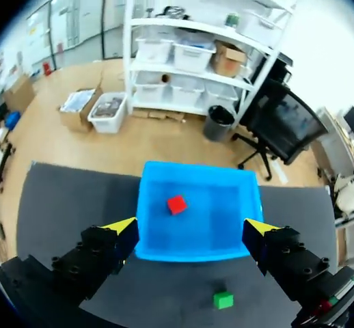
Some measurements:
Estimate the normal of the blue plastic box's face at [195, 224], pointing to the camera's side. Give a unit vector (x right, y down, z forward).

(0.13, -0.47, -0.87)

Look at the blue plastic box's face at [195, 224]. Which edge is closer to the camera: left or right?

Left

